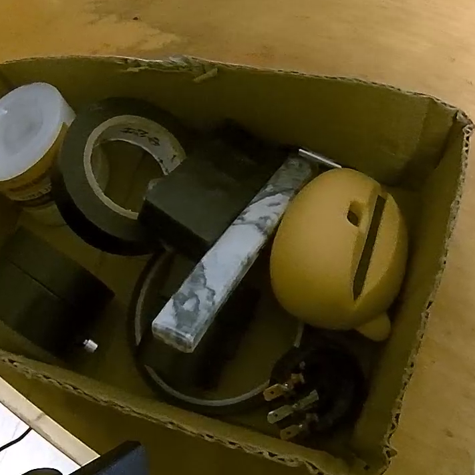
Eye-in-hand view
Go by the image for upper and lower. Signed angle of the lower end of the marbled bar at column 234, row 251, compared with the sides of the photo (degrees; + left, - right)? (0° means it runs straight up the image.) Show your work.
Ends: lower column 166, row 345; upper column 305, row 159
Result: 37

